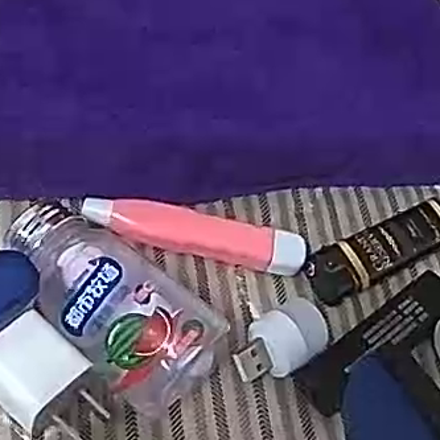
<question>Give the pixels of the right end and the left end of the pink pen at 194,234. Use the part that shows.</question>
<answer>306,259 and 81,208</answer>
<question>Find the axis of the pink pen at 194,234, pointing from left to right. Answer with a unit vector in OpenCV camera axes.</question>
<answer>(0.97, 0.22, 0.13)</answer>
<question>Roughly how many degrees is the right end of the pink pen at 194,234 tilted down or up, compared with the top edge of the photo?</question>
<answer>down by 13°</answer>
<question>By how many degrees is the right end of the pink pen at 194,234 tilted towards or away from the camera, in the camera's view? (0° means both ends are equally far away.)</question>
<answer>away by 6°</answer>
